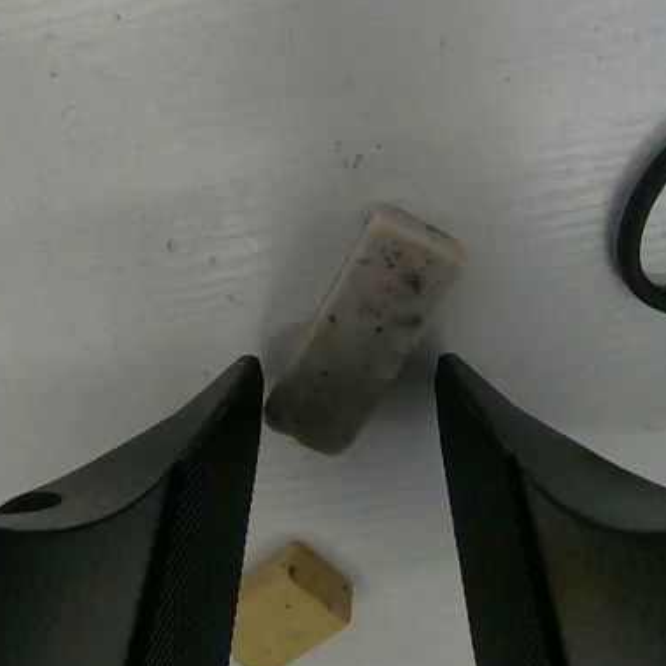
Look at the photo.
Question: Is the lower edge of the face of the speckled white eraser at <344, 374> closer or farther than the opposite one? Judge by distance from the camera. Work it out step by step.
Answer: Normal (right, down, forward): [-0.13, 0.47, -0.87]
Result: farther

